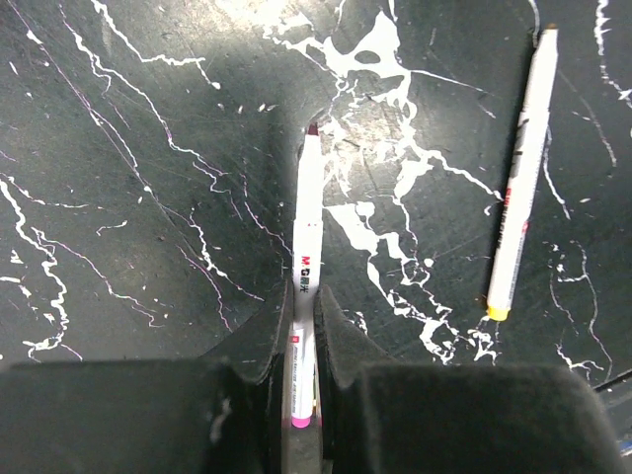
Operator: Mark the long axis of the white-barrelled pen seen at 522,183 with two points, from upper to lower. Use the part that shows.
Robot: 553,25 and 495,319
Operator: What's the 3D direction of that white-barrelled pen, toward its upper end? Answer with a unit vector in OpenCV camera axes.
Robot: x=-0.01, y=-0.92, z=-0.39
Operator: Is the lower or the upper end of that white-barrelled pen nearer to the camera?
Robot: Upper.
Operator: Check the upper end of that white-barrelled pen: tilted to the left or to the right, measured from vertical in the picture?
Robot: Right.
